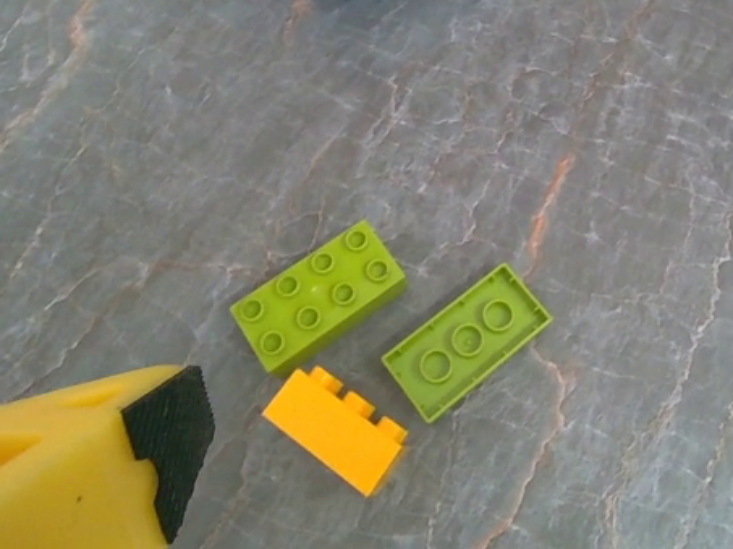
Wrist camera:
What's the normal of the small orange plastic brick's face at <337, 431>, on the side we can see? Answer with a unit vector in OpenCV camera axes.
[-0.17, -0.24, -0.96]
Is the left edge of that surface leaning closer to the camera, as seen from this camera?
nope
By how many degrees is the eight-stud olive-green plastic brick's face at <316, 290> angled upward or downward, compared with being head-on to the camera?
up by 14°
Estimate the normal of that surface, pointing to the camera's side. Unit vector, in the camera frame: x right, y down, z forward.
[-0.14, -0.26, -0.96]
